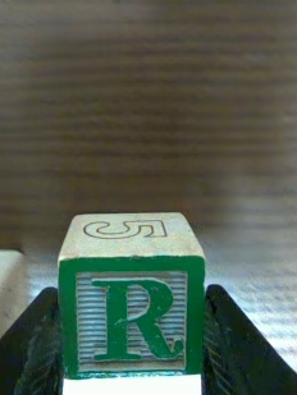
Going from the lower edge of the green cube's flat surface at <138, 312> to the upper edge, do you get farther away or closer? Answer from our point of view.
closer

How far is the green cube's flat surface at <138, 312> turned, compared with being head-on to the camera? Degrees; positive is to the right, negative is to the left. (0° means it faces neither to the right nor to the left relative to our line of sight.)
2

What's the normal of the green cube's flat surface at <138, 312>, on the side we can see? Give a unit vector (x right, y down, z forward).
x=0.06, y=0.17, z=-0.98

